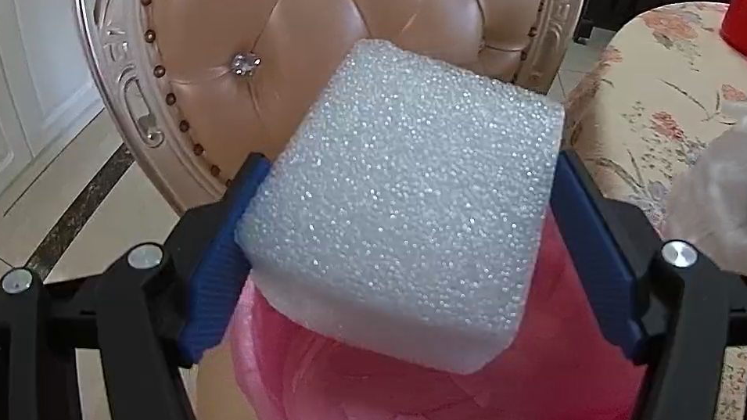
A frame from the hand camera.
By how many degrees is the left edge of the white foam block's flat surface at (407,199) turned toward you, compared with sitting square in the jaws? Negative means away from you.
7
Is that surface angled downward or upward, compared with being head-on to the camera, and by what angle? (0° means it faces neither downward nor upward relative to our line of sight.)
28 degrees upward
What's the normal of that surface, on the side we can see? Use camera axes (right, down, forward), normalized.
x=0.07, y=-0.45, z=-0.89
